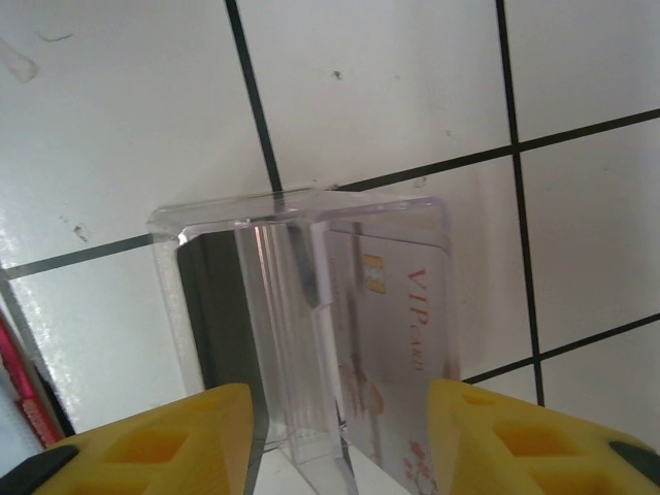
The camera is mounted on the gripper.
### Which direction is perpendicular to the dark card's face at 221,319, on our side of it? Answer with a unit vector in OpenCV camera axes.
[0.15, 0.23, -0.96]

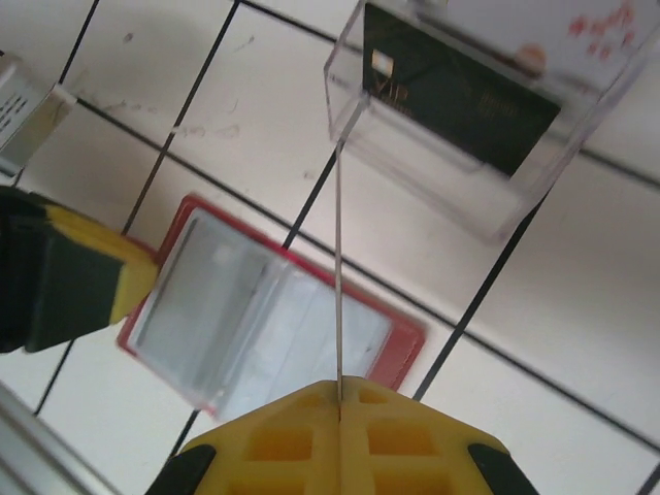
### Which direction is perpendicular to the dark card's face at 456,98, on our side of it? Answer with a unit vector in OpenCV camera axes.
[-0.61, 0.76, -0.21]

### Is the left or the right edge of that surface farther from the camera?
Left

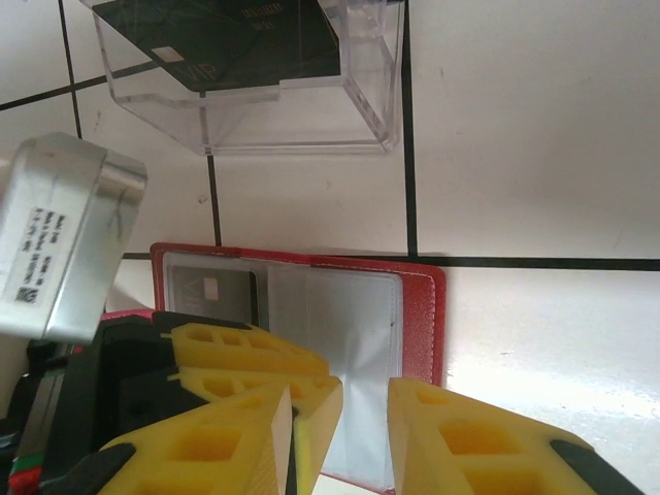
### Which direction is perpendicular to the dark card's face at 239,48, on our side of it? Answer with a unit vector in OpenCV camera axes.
[-0.16, 0.98, -0.14]

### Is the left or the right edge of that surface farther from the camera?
Left

